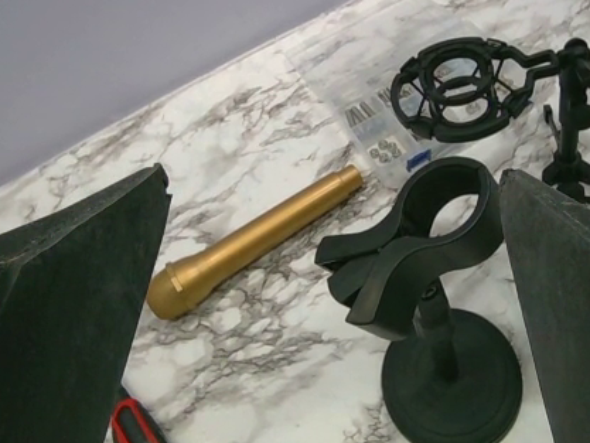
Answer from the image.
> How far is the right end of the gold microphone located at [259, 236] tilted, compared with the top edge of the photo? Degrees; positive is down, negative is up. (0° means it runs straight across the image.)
-33
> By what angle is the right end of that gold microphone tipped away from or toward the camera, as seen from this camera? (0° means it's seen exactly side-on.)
Away by 4 deg.
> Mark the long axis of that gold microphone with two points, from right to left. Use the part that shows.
[359, 172] and [149, 307]
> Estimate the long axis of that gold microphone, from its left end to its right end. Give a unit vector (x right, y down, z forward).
(0.84, -0.54, 0.13)
